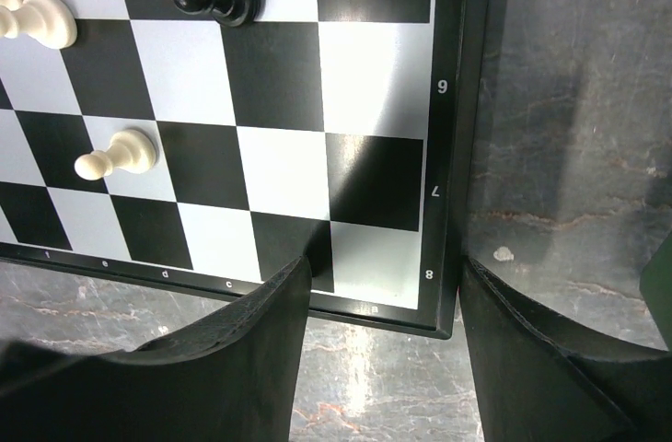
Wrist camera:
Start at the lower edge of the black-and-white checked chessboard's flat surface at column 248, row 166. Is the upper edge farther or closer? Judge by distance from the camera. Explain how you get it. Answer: Normal (right, down, forward): (-0.32, 0.43, -0.84)
Result: closer
